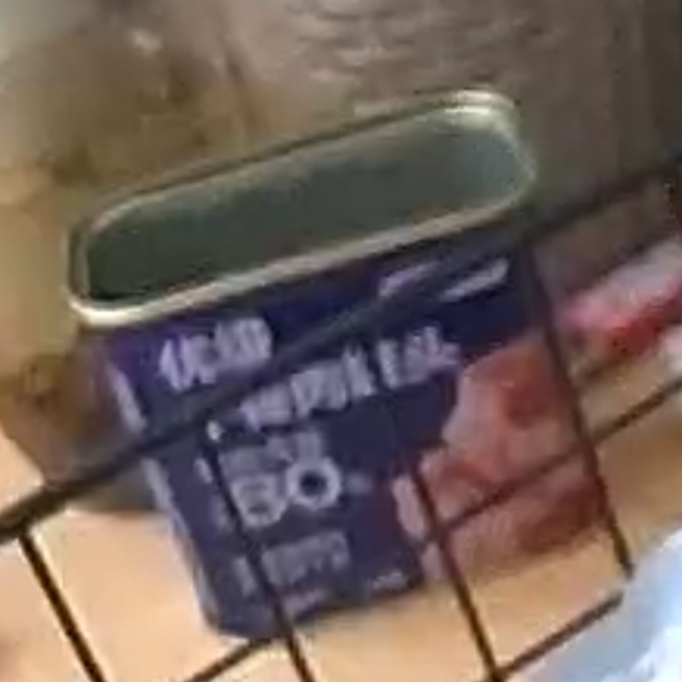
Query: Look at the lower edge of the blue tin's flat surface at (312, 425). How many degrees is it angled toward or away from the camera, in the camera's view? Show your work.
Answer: Normal (right, down, forward): x=0.12, y=0.52, z=-0.85
Result: 34 deg away
